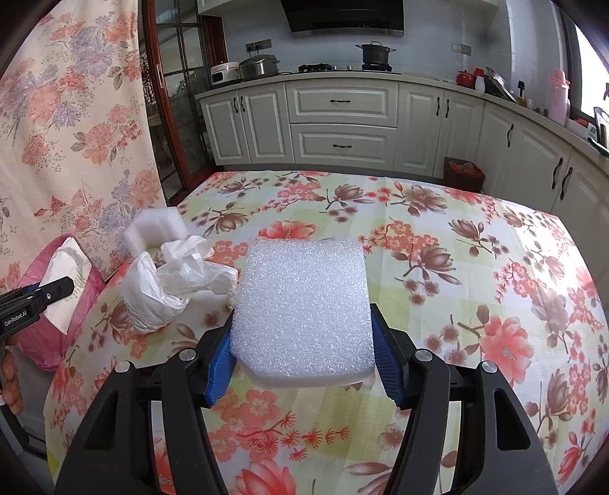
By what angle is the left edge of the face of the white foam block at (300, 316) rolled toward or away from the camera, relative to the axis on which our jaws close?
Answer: Away by 3 deg.
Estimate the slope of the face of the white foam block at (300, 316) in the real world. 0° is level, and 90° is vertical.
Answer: 9 deg.
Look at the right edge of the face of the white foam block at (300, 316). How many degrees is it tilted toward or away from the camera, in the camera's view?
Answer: Toward by 4 deg.
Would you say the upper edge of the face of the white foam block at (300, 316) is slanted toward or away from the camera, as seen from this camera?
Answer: Away.
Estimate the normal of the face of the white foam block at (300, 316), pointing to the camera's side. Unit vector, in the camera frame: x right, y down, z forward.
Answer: x=-0.05, y=-0.62, z=-0.78
